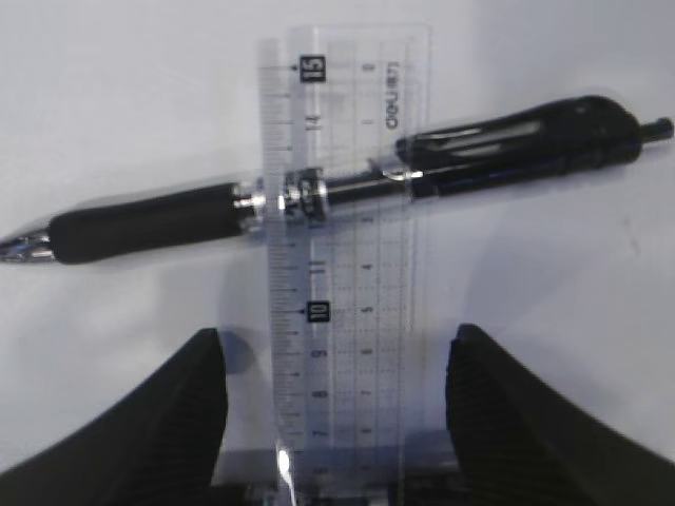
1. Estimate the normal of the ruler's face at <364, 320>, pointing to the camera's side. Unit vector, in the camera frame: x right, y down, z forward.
(0.13, 0.23, -0.96)
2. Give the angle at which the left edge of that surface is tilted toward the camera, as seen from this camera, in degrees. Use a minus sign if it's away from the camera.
11
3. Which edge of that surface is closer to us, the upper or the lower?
The upper edge.
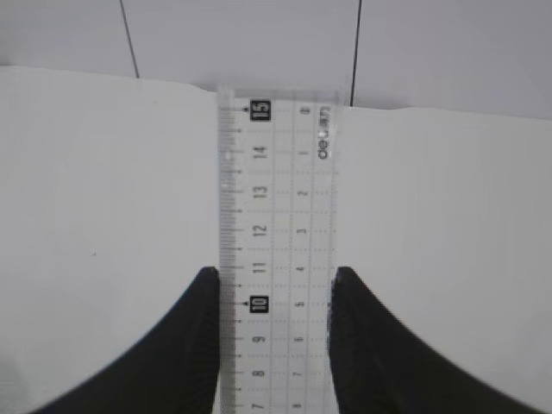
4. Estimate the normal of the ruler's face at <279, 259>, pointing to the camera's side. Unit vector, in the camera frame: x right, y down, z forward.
(0.02, 0.23, -0.97)
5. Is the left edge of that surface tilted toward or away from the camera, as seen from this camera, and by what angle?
Toward the camera by 1°.
